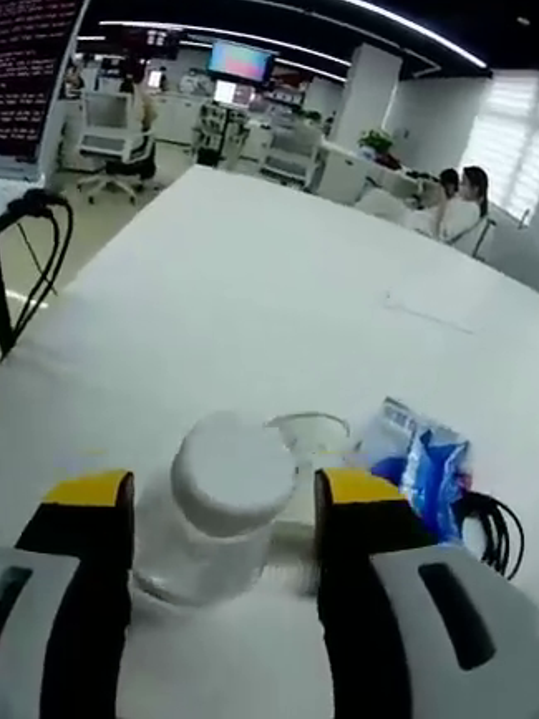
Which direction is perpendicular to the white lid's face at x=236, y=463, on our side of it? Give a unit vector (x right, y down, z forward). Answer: [0.25, -0.78, -0.57]
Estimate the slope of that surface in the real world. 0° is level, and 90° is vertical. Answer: 6 deg
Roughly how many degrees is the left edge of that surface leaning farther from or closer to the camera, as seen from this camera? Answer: 15 deg closer
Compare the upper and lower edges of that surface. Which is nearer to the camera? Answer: lower
